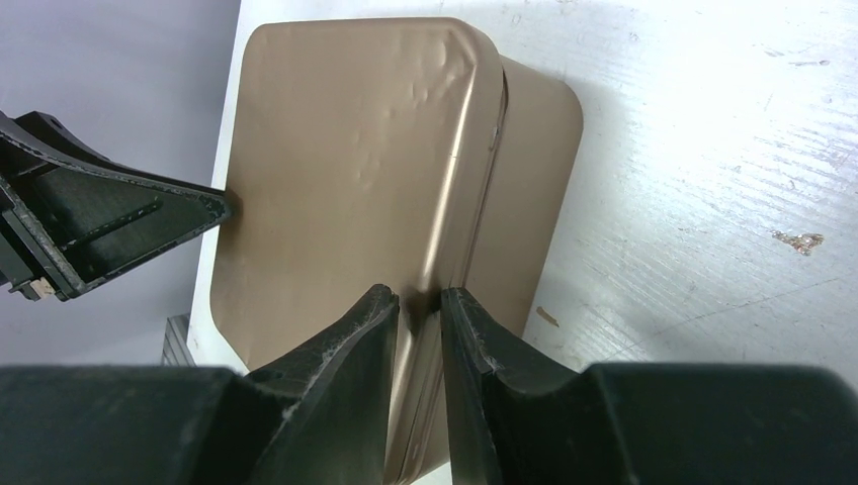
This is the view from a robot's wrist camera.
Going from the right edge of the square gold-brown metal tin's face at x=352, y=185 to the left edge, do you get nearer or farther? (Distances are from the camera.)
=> farther
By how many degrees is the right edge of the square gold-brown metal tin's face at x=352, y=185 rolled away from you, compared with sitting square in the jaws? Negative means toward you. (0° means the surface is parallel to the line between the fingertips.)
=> -46
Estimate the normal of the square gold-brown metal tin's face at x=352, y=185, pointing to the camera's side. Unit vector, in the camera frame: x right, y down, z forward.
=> [-0.71, 0.01, -0.70]
